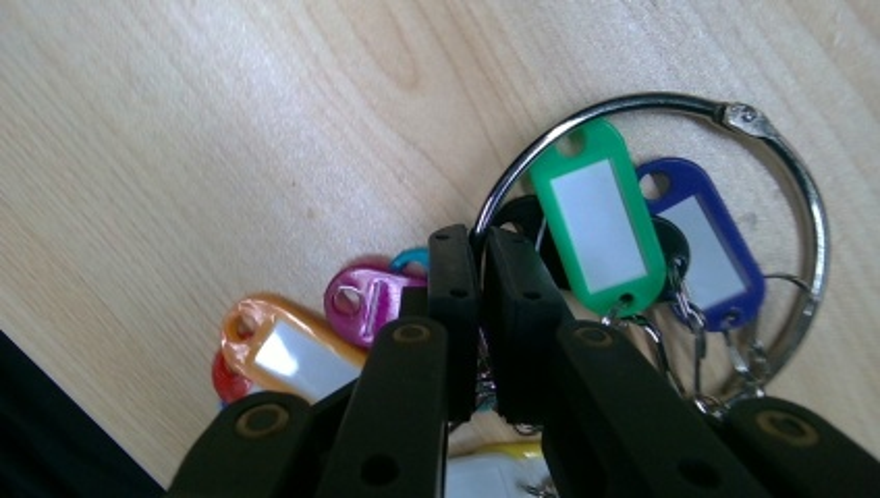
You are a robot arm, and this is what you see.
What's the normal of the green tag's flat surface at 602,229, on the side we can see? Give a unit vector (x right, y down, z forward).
x=-0.02, y=0.07, z=-1.00
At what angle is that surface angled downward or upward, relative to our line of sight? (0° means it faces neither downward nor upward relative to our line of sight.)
2° down
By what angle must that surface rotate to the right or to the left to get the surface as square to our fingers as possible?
Turn it 2° right
